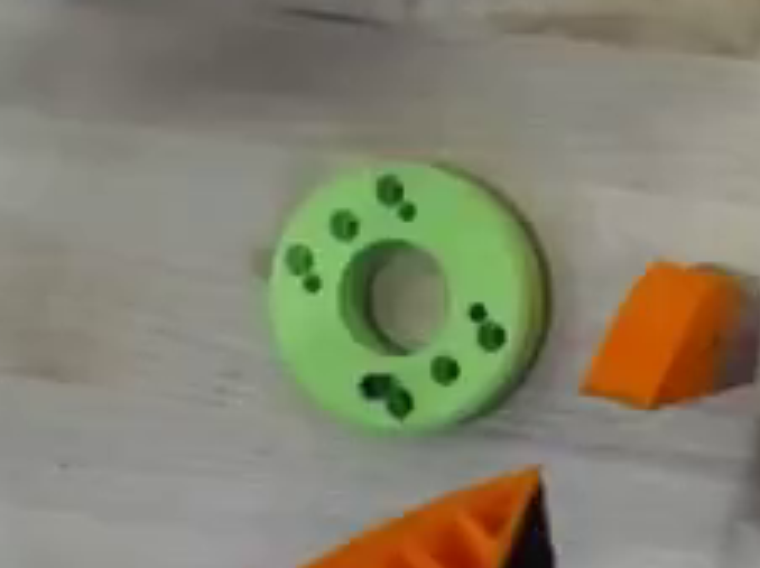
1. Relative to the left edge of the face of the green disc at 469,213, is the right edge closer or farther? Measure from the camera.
Closer
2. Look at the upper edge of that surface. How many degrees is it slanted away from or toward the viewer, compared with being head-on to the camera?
Away by 7°
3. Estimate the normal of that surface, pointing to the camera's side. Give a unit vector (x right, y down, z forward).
x=-0.41, y=-0.06, z=-0.91
